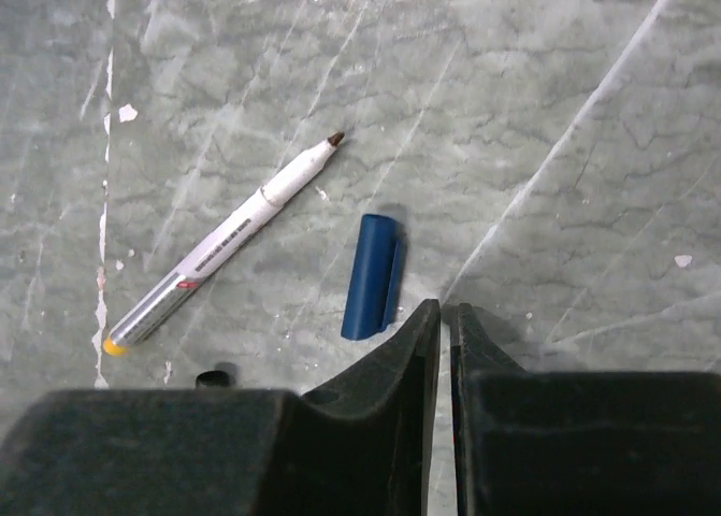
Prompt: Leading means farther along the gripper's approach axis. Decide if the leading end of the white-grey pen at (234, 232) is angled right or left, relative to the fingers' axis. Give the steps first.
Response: Ends: right (342, 131); left (107, 354)
Axis, left to right (right, down, forward): x=0.69, y=-0.57, z=-0.45
Fingers: x=0.14, y=-0.77, z=0.63
Result: Right.

